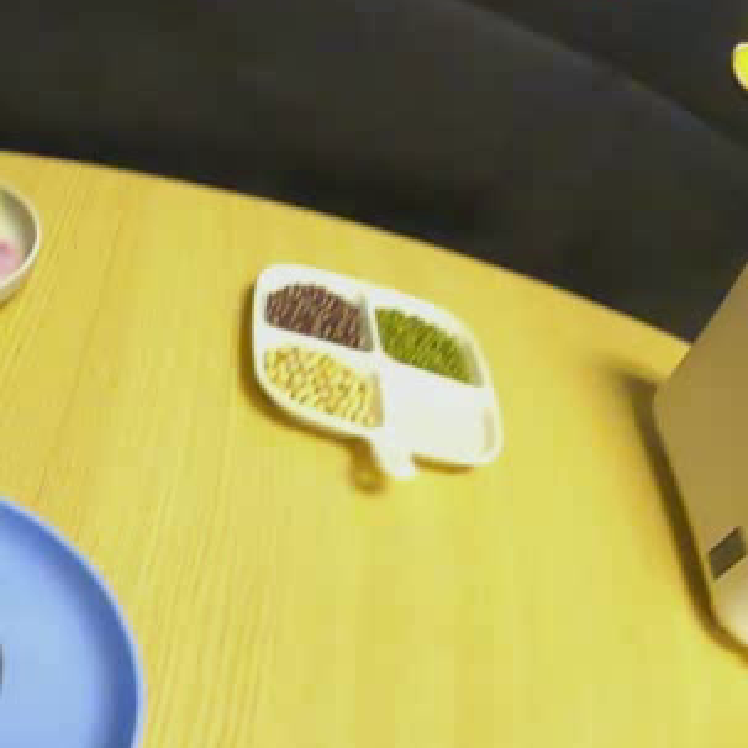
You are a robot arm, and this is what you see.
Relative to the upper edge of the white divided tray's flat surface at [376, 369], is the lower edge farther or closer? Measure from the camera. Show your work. Normal (right, down, forward): [0.35, -0.75, -0.56]
Result: closer
